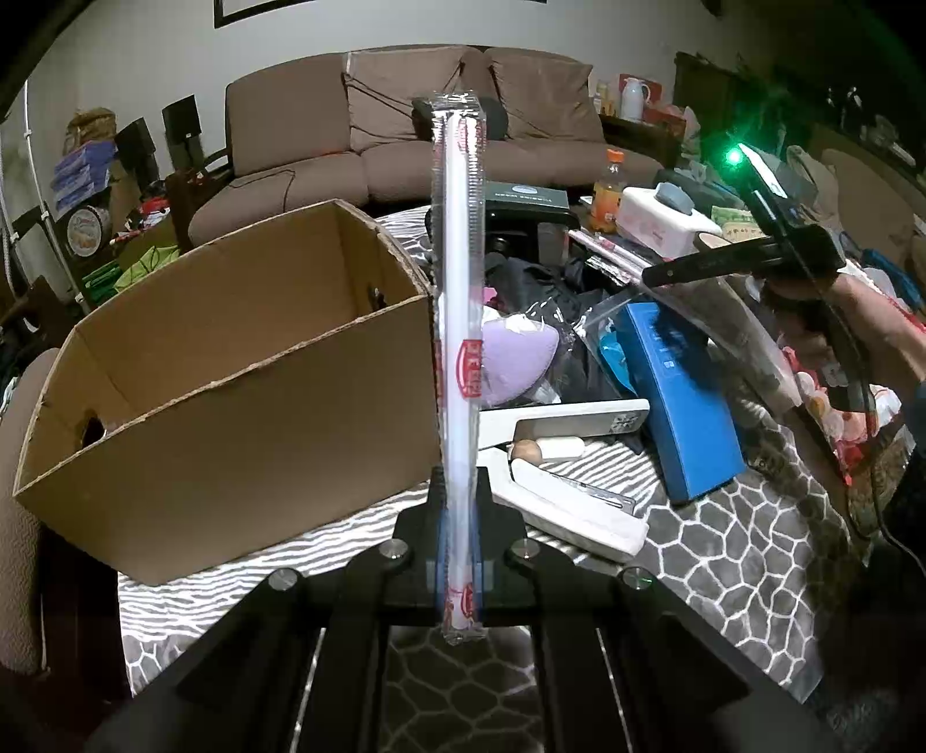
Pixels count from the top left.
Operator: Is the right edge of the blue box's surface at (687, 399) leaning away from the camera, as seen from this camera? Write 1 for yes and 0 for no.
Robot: 1
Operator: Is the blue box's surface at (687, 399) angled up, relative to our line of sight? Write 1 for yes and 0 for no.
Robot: 1
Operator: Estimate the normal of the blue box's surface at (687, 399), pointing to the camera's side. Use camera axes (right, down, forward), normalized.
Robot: [0.08, -0.36, -0.93]
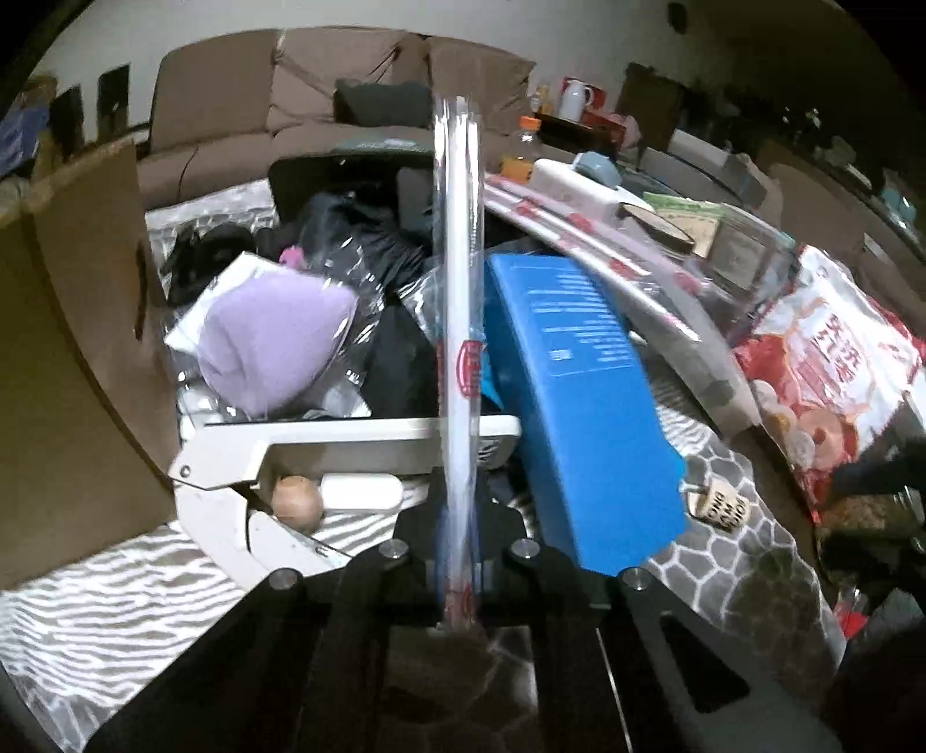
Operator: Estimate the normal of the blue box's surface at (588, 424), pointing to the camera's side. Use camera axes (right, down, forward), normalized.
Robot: [0.30, -0.36, -0.88]
